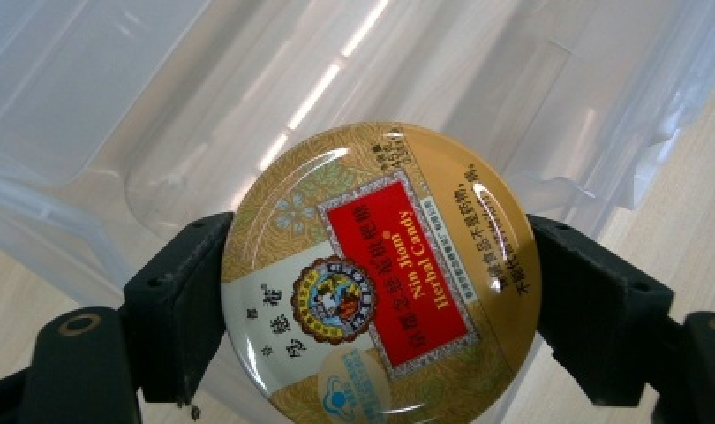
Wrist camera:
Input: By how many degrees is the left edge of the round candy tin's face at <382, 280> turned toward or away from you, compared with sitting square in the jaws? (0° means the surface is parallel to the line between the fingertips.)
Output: 0 degrees
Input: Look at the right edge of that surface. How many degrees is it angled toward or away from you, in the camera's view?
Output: away by 6 degrees
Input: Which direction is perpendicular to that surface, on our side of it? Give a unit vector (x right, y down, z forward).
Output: [0.04, -0.07, -1.00]
